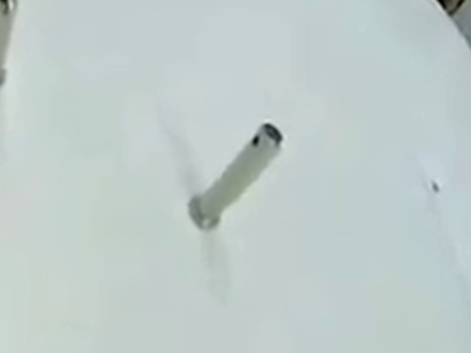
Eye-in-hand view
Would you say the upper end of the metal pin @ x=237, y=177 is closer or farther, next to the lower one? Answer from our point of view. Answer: closer
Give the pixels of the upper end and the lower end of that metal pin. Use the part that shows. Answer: x=277, y=129 and x=195, y=222
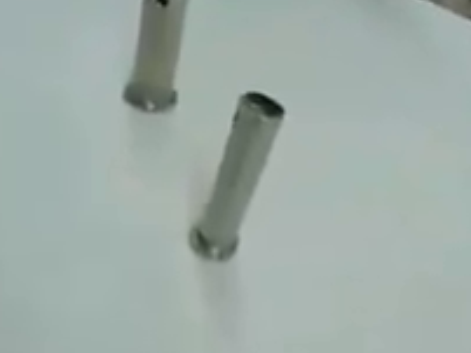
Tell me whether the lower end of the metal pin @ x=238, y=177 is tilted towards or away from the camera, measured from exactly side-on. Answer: away
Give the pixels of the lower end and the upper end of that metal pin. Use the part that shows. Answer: x=207, y=258 and x=266, y=95
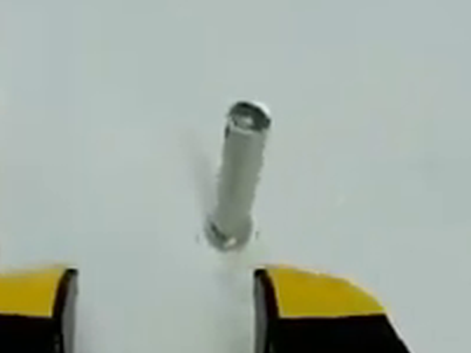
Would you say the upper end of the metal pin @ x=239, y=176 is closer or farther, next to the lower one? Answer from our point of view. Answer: closer
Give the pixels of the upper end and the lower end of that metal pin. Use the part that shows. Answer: x=251, y=102 and x=224, y=249
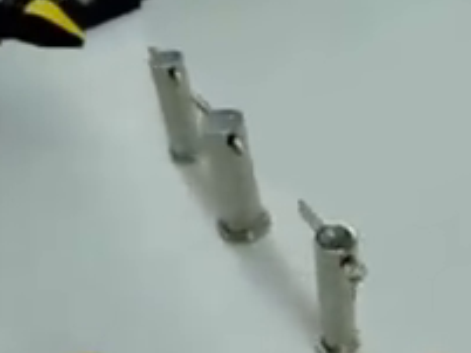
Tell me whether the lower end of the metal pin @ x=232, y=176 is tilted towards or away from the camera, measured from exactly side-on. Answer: away
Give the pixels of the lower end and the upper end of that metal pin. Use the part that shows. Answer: x=246, y=243 and x=219, y=109
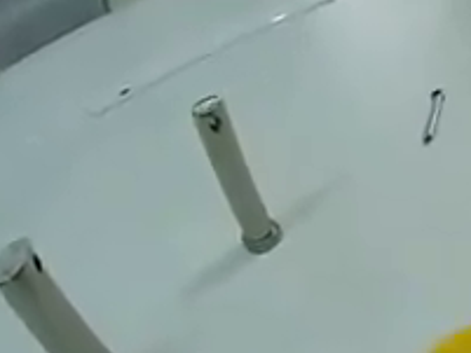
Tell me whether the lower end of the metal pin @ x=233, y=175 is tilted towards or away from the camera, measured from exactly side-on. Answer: away
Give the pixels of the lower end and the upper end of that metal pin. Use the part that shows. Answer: x=268, y=249 and x=203, y=98
